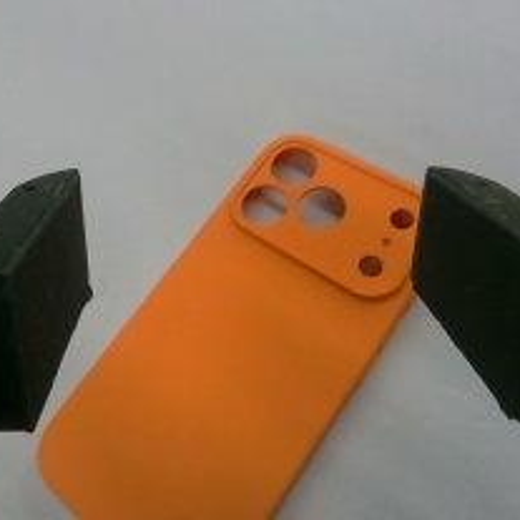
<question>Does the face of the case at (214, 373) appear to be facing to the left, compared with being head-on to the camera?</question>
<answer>yes</answer>
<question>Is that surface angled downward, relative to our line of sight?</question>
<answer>no</answer>
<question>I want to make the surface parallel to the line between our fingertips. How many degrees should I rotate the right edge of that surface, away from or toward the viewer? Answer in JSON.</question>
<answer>{"turn": "away", "degrees": 12}</answer>
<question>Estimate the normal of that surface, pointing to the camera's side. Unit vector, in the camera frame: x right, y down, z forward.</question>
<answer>(-0.13, -0.37, -0.92)</answer>
